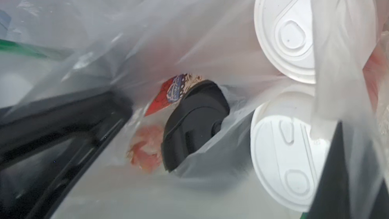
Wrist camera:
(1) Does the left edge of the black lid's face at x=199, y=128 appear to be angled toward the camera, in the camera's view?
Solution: No
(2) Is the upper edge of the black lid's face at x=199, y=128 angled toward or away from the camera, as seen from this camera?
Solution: Toward the camera
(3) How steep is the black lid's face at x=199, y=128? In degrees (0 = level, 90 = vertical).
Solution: 2°
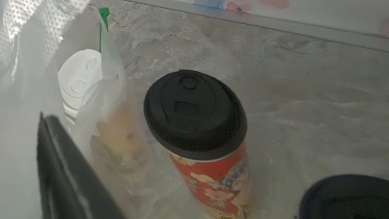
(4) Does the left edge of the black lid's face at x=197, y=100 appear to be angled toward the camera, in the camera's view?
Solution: No
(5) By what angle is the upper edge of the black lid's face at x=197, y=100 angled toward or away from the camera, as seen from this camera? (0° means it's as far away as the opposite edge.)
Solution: 35° away from the camera
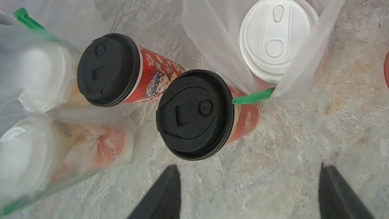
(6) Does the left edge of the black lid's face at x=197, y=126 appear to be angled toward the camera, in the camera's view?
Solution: No
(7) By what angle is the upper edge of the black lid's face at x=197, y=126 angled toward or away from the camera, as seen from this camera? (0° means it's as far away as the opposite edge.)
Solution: 1° away from the camera
